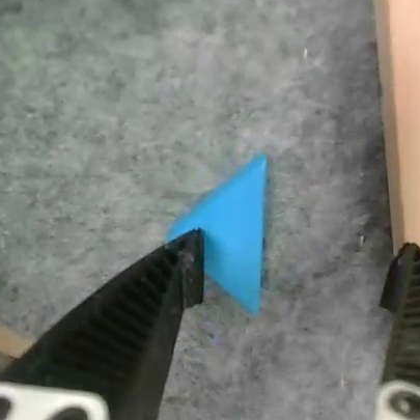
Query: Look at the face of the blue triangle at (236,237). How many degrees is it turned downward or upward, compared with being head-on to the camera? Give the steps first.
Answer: Normal (right, down, forward): [-0.09, 0.45, -0.89]
Result: 30° down.
